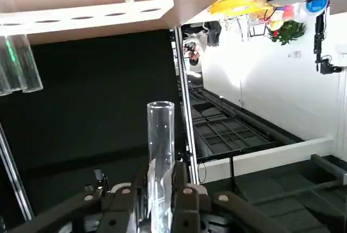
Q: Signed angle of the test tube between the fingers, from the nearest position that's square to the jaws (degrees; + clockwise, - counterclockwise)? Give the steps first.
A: Ends: upper (161, 101); lower (159, 232)
Axis, lower to upper (right, down, forward): (0.02, -0.99, -0.16)
Fingers: (0.02, -0.18, 0.98)
Result: 2
